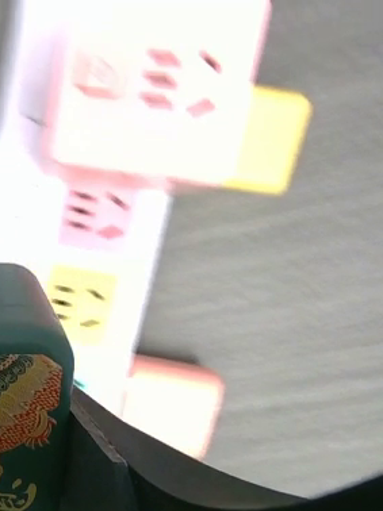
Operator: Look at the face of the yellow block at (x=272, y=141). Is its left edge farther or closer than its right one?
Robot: closer
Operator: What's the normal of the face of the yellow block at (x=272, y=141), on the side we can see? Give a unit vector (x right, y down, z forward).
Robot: (0.29, 0.17, -0.94)
